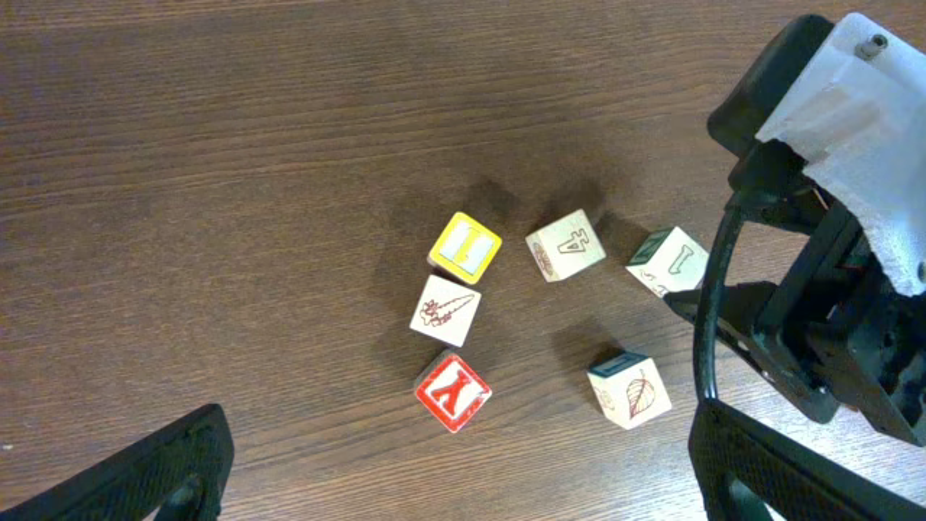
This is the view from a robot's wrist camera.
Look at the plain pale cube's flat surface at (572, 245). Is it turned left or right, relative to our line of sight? Right
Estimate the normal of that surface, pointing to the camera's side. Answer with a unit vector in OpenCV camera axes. (0.09, -0.07, -0.99)
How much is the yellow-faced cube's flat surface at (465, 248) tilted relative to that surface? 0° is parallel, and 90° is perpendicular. 1 deg
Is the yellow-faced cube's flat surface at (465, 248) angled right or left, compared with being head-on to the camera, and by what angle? Right by 7 deg
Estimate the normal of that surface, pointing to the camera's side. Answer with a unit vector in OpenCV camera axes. (0.11, -0.07, -0.99)
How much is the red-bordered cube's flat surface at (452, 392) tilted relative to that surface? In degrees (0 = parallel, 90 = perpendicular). 2 deg
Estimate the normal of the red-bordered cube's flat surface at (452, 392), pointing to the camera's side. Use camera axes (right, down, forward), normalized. (0.09, -0.09, -0.99)
